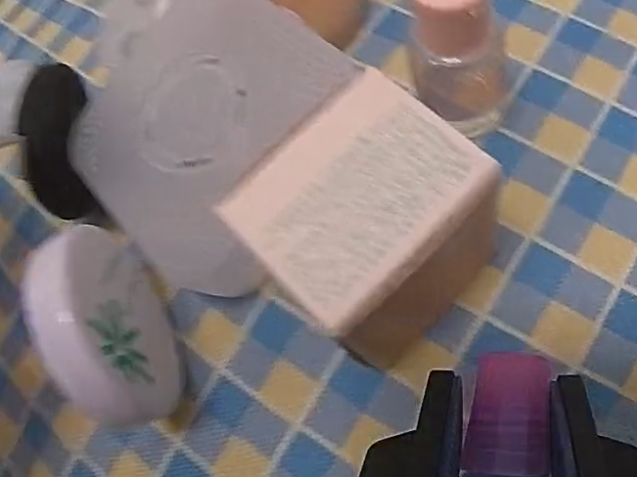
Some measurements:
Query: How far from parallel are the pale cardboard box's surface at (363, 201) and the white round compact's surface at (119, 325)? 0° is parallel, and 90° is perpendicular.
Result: 86 degrees
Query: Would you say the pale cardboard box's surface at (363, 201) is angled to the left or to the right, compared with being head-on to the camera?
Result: Left
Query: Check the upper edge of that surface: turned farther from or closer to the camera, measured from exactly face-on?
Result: Farther
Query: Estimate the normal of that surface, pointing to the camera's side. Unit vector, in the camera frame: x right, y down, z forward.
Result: (-0.26, -0.34, -0.91)
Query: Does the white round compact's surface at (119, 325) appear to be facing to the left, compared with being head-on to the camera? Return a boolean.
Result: False
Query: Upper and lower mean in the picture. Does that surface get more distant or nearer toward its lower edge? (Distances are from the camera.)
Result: Nearer
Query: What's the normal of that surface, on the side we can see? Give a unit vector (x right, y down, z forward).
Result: (0.89, -0.44, -0.16)
